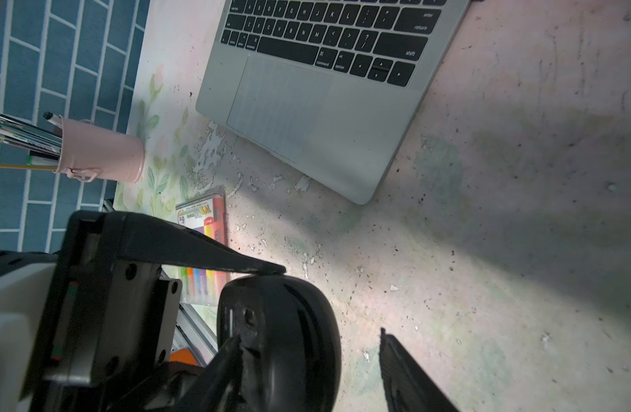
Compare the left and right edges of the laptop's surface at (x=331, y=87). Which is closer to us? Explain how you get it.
Normal (right, down, forward): x=-0.51, y=-0.05, z=-0.86
Result: right
